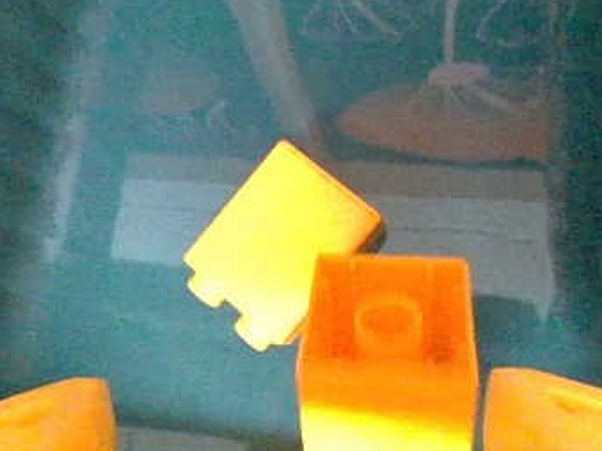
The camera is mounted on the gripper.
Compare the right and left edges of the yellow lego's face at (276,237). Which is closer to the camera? The right edge
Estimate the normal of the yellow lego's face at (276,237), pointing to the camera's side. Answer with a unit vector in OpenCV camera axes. (-0.17, -0.14, -0.98)
